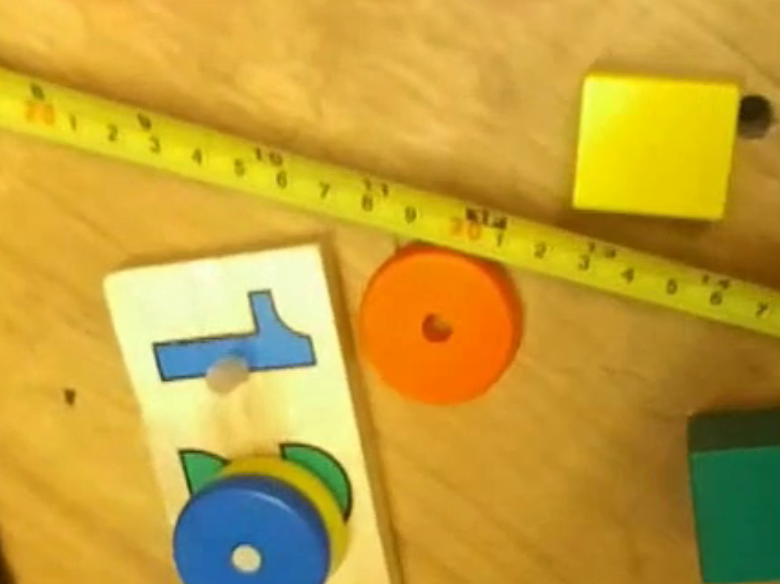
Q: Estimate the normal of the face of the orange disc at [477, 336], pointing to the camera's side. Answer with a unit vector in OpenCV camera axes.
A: x=-0.19, y=0.25, z=-0.95
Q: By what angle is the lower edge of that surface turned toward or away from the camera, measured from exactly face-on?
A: Away from the camera by 17 deg.
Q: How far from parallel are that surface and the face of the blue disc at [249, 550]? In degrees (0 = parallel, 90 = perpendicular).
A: 2 deg.
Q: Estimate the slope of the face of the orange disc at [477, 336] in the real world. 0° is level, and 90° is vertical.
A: 2 deg.
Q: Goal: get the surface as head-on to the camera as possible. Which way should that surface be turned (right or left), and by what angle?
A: Turn it right by 8 deg.
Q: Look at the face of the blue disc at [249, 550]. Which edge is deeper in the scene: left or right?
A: The left edge.
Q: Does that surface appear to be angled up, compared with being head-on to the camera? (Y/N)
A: N
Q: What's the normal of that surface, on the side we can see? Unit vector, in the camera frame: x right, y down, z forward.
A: x=-0.19, y=0.22, z=-0.96
